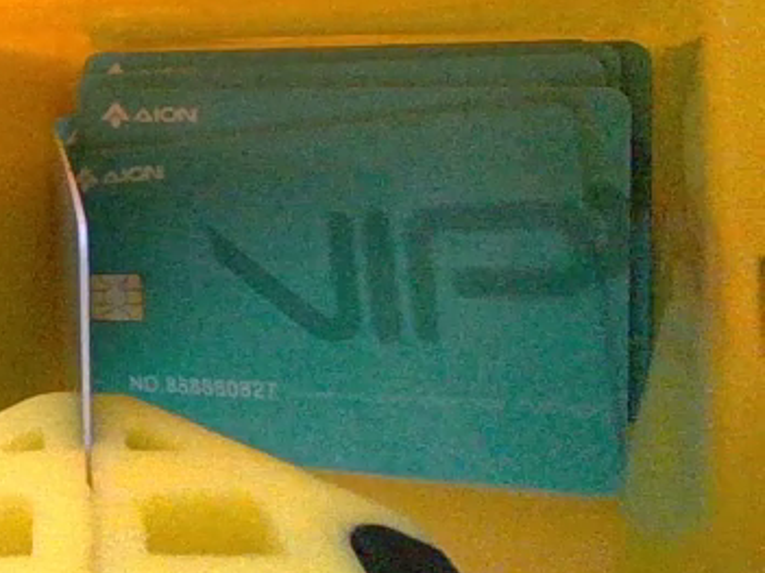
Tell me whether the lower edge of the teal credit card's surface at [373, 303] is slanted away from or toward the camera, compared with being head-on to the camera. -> away
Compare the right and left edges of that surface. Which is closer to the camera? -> right
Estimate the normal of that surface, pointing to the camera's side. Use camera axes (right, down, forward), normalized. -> (-0.20, 0.17, -0.96)
